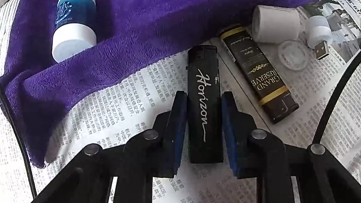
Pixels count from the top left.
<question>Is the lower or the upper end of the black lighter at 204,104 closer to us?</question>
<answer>Lower</answer>
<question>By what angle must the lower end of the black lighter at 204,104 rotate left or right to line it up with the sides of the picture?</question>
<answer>Turn it left by 1 degree</answer>
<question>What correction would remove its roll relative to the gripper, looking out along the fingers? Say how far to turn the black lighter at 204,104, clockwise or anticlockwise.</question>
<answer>Turn it clockwise by 2 degrees</answer>
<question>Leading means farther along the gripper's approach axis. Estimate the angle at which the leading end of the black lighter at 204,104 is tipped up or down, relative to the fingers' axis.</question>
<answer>Up by 47 degrees</answer>
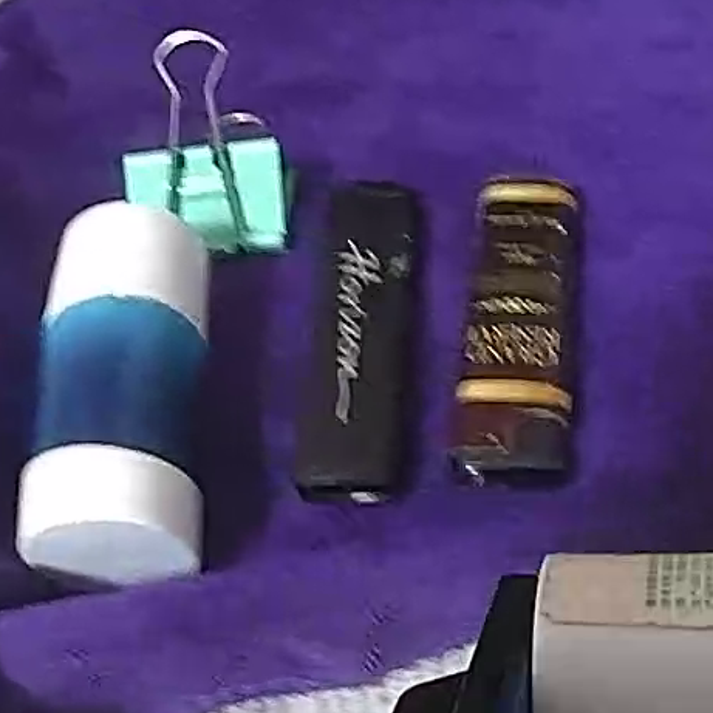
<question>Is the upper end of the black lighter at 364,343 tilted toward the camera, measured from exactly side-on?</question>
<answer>No</answer>
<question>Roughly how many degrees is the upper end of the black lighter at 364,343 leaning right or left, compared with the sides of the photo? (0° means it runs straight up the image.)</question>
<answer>Right by 7 degrees</answer>
